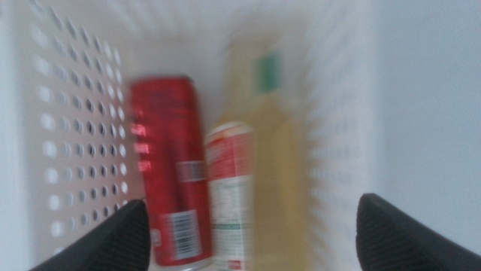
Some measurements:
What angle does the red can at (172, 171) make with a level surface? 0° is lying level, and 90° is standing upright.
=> 4 degrees
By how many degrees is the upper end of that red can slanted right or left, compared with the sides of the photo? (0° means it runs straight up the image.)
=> 6 degrees left
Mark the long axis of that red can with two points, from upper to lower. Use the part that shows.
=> (163, 76) and (182, 270)
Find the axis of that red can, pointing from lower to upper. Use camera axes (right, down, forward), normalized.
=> (-0.12, -0.99, 0.10)
